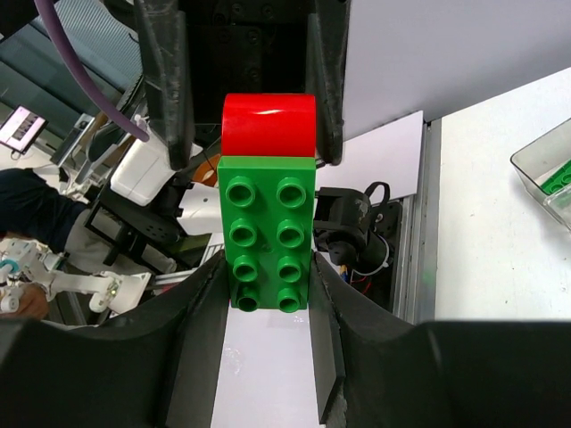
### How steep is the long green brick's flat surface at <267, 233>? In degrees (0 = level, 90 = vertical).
77°

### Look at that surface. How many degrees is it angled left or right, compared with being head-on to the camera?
Left by 5°

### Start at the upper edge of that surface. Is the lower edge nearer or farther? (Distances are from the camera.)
Farther

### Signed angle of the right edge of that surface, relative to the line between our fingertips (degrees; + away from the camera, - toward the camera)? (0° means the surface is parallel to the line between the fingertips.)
-1

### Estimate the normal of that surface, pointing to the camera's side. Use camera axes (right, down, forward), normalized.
x=-0.03, y=0.49, z=-0.87

